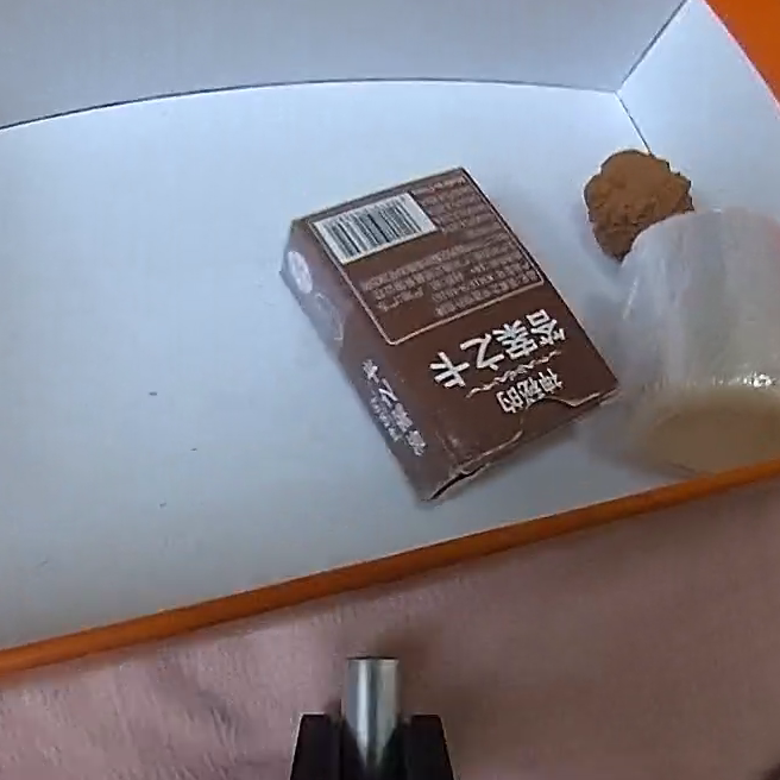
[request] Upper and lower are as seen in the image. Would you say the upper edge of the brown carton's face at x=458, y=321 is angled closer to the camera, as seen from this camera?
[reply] no
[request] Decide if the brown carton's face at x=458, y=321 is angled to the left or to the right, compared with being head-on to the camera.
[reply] to the right
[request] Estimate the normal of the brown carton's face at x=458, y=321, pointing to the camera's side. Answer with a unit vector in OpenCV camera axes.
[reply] x=0.21, y=-0.40, z=-0.89
